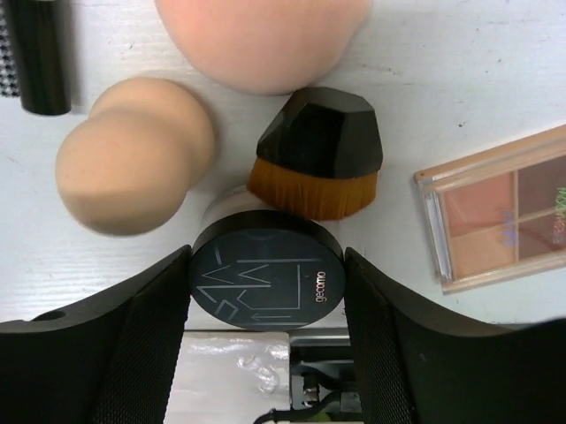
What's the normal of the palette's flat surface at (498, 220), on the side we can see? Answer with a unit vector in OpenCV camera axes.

[0.00, 0.57, -0.82]

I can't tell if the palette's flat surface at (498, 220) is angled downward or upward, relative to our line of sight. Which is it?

Down.

